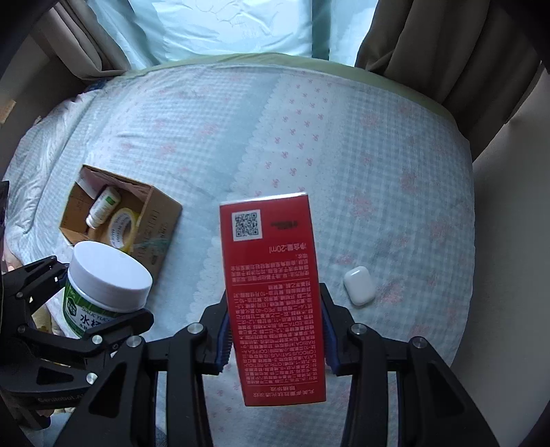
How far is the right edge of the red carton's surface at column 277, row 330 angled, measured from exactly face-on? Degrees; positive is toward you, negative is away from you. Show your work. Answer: Normal (right, down, forward): (-0.04, -0.22, -0.97)
Result: 2
